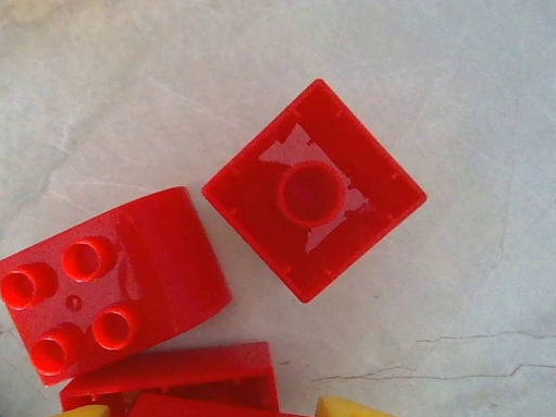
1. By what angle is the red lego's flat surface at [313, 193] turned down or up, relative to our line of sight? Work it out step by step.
Normal (right, down, forward): [0.06, -0.01, -1.00]
Result: Up by 2°.
